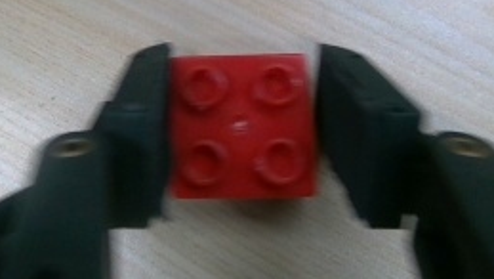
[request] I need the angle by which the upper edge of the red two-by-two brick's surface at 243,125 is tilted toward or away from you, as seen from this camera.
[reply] 3 deg away.
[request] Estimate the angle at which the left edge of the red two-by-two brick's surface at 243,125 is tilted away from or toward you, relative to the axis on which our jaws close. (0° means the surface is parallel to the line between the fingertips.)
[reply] 2 deg away.
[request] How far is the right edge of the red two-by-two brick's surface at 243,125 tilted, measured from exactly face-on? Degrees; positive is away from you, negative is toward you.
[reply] 3
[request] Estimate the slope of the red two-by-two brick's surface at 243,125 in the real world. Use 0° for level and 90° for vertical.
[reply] 1 deg.
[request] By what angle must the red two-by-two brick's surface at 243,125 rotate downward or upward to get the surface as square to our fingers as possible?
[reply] Turn it 30 deg down.
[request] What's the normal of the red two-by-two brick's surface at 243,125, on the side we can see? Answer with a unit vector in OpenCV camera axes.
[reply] (0.07, -0.01, -1.00)
